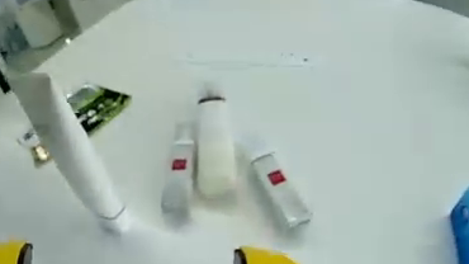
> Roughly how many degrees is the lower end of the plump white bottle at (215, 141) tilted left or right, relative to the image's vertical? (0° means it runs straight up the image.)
right by 4°
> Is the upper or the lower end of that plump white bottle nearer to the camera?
lower
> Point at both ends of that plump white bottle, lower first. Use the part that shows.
(217, 197) and (209, 85)
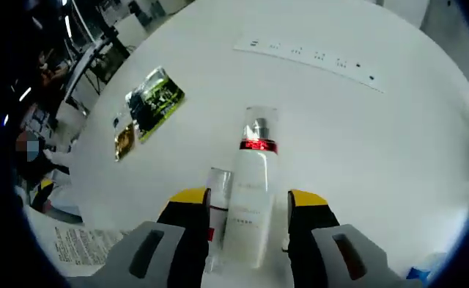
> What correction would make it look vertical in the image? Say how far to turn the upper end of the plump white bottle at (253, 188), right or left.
turn it left by 8°
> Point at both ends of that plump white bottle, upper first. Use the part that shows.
(262, 106) and (240, 266)
